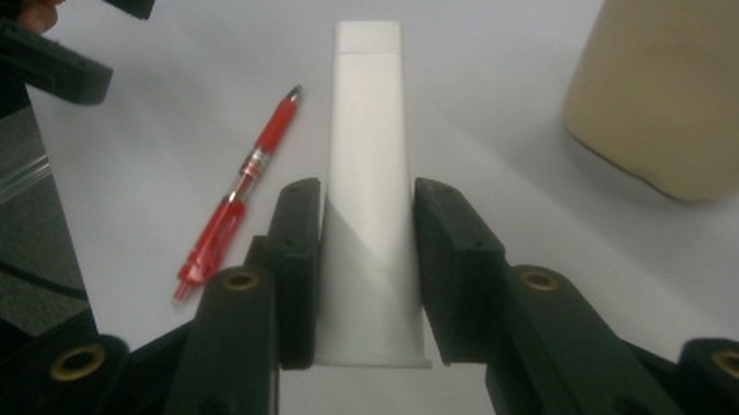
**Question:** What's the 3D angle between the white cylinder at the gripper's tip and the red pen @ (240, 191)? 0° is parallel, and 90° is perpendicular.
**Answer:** 21 deg

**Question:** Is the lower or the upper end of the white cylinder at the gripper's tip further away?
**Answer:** upper

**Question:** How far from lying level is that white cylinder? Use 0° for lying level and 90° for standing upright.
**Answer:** 10 deg

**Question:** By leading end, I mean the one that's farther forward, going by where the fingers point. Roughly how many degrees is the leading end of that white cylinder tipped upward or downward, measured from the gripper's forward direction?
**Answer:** up by 50 deg

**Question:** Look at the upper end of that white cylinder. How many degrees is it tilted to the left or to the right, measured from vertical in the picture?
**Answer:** left by 2 deg

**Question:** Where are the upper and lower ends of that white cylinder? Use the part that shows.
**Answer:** (363, 21) and (372, 366)

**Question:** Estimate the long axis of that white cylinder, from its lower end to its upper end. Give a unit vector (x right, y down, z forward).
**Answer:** x=-0.02, y=-0.95, z=0.33

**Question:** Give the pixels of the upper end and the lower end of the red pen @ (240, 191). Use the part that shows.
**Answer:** (298, 86) and (180, 301)

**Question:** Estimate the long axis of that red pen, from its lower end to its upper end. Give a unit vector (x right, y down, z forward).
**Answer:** x=0.31, y=-0.84, z=0.44

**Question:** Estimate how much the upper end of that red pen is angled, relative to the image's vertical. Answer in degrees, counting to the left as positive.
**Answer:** -29

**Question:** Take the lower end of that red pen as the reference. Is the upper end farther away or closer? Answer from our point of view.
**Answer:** farther away

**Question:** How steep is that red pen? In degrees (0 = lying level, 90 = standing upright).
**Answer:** 0 deg

